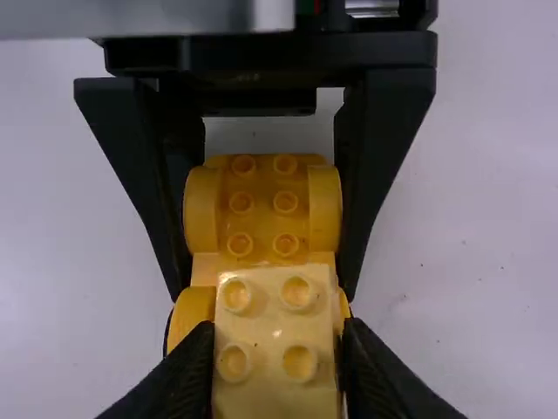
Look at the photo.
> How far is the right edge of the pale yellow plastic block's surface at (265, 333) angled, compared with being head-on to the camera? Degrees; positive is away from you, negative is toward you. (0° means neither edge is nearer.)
-5
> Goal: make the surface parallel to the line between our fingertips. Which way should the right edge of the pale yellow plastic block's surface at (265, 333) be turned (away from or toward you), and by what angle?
Turn it away from me by 2 deg.
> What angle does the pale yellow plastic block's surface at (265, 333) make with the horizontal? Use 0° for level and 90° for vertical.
8 deg.
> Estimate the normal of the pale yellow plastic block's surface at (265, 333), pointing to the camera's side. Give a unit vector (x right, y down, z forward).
(-0.05, -0.32, -0.95)
